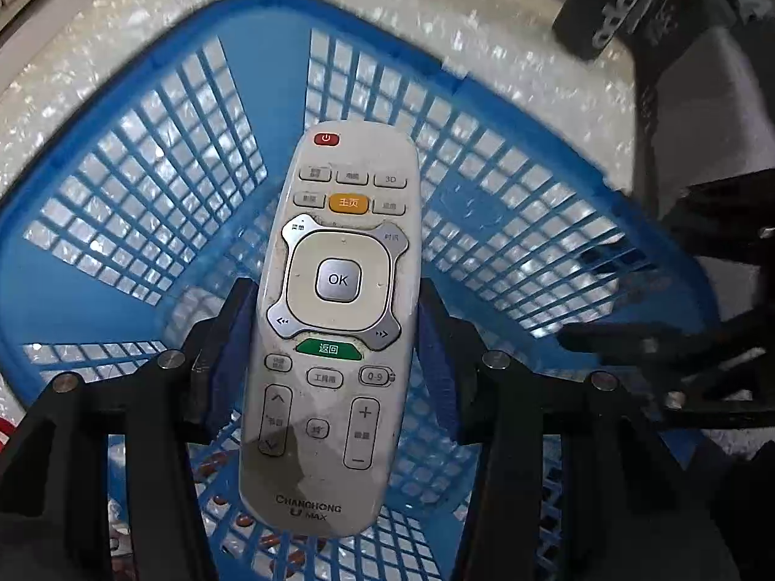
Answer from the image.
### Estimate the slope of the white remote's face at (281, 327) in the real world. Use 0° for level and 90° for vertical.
3 deg.

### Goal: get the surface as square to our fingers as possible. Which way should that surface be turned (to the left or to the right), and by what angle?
Turn it 2 deg to the right.

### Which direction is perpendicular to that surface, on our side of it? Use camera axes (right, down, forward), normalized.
x=0.12, y=-0.17, z=-0.98

